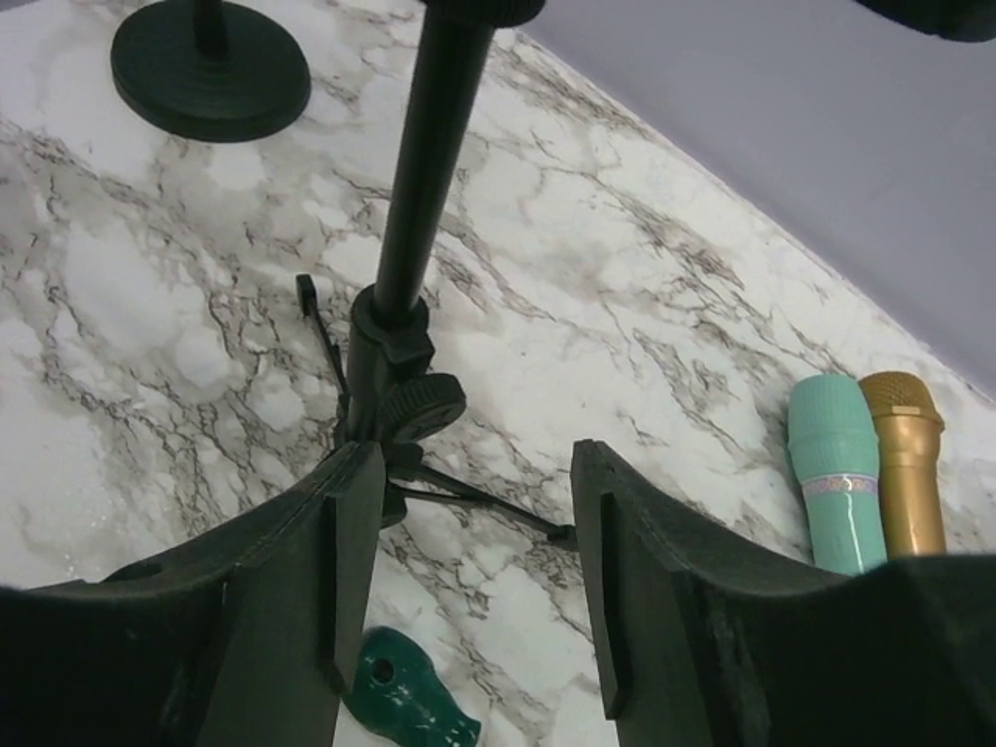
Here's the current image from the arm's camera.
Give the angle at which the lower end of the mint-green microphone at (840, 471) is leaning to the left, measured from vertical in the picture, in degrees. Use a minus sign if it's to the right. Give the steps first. Ends: lower (855, 573); upper (825, 374)
Result: -9
